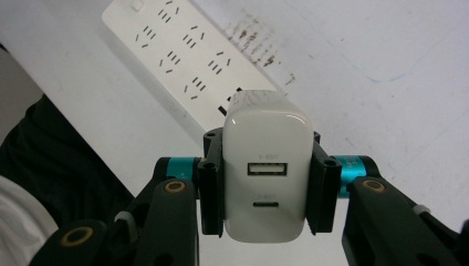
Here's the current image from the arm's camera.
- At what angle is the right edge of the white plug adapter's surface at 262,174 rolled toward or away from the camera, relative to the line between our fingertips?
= 0°
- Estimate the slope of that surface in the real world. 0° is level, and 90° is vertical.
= 17°
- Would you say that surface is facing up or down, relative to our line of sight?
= down
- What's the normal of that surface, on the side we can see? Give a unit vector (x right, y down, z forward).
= (0.00, 0.27, -0.96)
